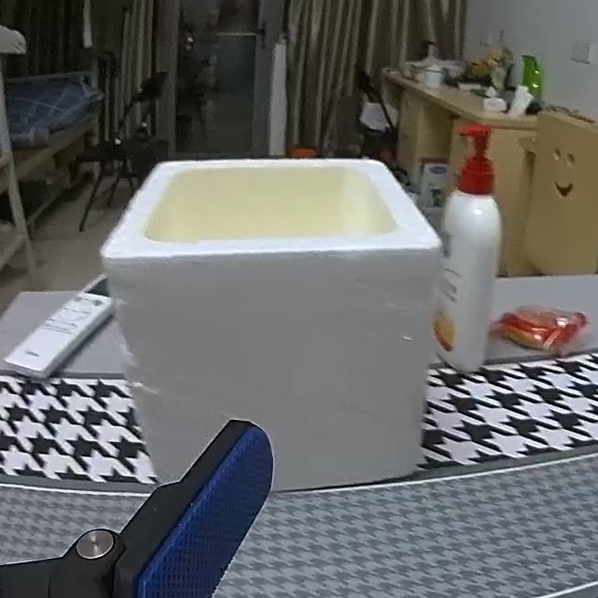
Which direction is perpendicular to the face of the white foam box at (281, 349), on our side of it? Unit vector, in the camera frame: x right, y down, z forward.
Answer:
(0.07, 0.47, -0.88)
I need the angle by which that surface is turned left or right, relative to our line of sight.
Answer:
3 degrees right
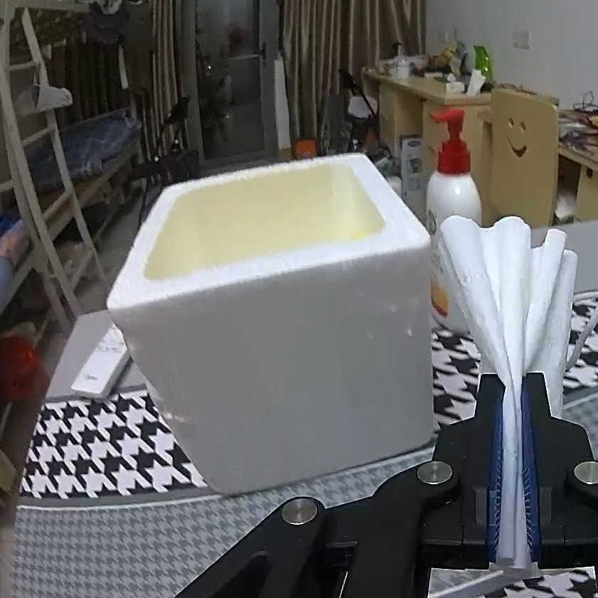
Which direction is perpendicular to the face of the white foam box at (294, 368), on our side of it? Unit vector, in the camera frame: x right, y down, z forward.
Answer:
(0.10, 0.53, -0.84)
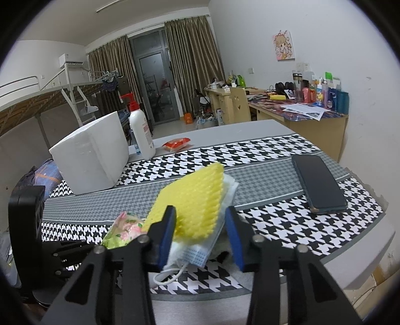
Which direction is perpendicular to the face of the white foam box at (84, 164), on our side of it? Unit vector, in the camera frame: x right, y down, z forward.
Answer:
(0.11, 0.50, -0.86)
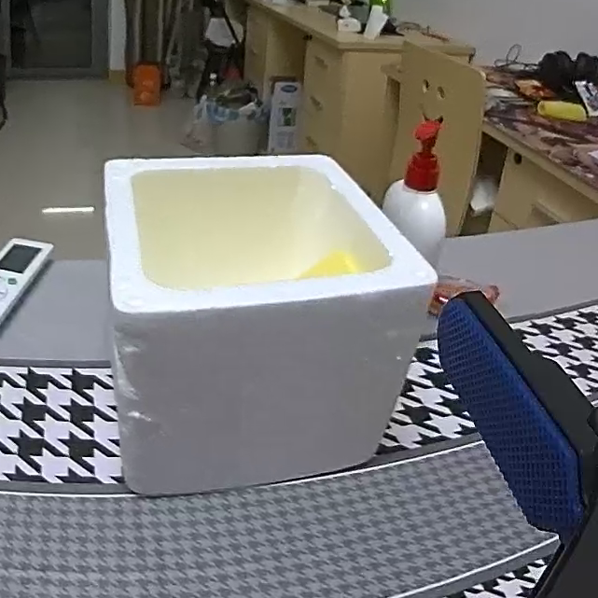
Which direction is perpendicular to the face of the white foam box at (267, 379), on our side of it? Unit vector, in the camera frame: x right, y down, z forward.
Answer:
(0.32, 0.59, -0.74)
